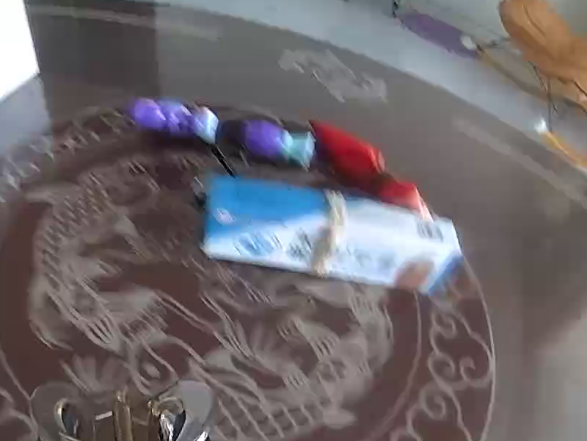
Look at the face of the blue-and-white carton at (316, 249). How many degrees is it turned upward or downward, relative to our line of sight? 51° down
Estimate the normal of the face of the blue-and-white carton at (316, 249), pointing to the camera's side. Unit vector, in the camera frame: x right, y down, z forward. [0.01, 0.73, -0.68]
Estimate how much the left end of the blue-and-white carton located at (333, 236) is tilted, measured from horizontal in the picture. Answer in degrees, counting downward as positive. -10
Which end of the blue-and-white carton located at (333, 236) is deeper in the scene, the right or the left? right
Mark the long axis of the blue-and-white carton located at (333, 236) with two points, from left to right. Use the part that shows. (204, 216) and (460, 263)
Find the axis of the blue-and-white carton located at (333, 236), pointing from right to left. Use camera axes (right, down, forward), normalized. [-0.98, -0.15, -0.16]
